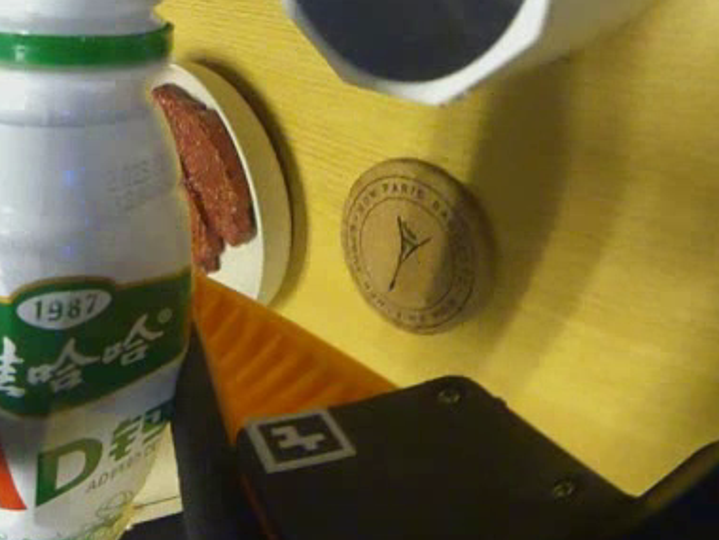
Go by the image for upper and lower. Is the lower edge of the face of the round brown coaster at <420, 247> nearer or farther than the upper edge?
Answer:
farther
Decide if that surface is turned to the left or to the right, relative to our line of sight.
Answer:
to the left
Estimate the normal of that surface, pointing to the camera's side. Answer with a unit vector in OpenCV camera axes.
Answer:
(-0.74, 0.34, -0.58)
